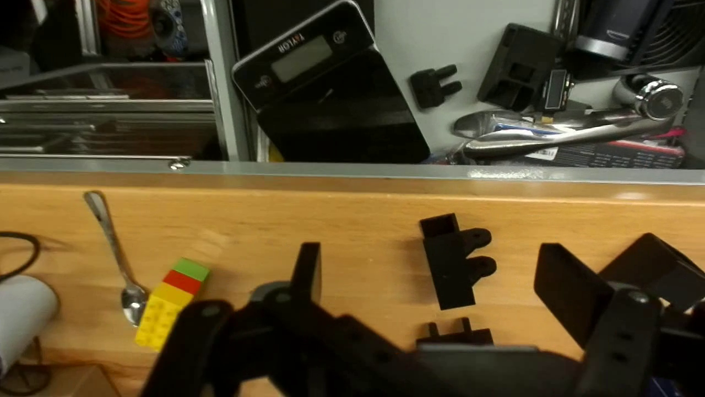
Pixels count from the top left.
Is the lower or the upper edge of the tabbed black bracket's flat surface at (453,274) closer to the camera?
Upper.

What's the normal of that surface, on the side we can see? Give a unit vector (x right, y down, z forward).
(-0.12, 0.42, -0.90)

